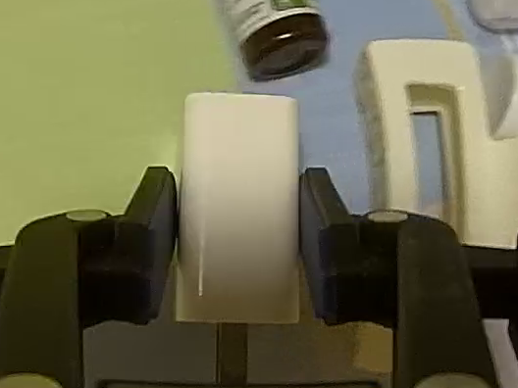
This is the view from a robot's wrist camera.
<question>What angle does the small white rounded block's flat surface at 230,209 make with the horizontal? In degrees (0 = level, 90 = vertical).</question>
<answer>4 degrees.</answer>
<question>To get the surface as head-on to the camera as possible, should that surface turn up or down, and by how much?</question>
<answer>Turn it 6 degrees down.</answer>
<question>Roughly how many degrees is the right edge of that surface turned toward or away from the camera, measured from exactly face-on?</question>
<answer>3 degrees away.</answer>
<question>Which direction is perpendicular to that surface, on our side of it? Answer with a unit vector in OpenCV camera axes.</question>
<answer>x=0.09, y=-0.12, z=-0.99</answer>
